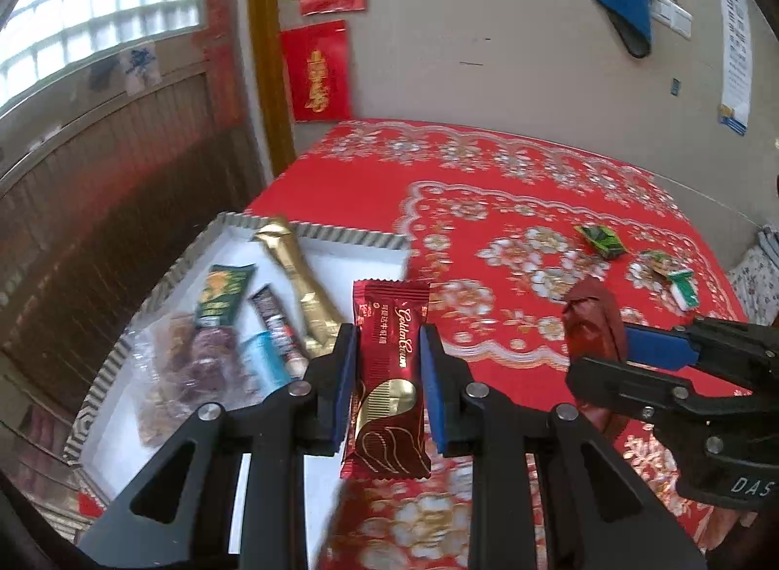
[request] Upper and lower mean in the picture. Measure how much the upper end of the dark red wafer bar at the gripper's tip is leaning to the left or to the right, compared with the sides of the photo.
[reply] 1 deg to the right
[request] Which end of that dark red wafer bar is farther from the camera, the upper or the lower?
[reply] the upper end
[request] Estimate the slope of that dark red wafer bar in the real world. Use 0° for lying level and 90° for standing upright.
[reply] 14 deg
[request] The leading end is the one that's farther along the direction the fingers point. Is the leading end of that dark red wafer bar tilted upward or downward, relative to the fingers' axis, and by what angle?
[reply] 42 deg upward
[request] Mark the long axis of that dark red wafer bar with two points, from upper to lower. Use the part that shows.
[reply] (389, 280) and (385, 480)
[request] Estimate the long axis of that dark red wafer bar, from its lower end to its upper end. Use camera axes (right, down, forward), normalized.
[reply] x=0.02, y=-0.88, z=0.47
